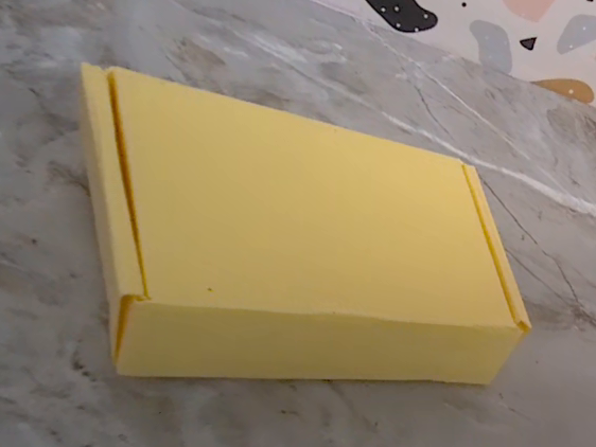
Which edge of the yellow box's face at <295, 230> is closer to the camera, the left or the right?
Left.
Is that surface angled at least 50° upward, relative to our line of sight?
No.
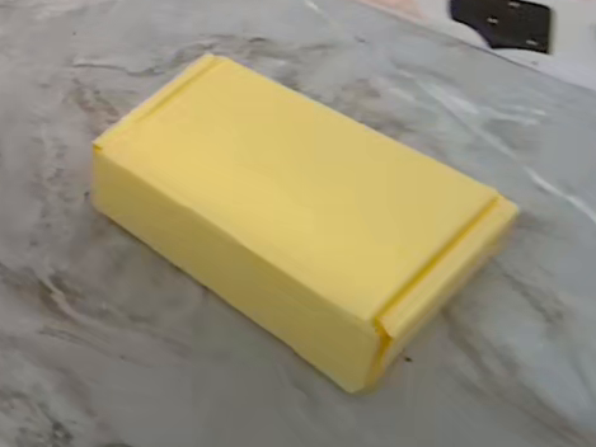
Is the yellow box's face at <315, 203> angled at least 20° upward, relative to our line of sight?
Yes.
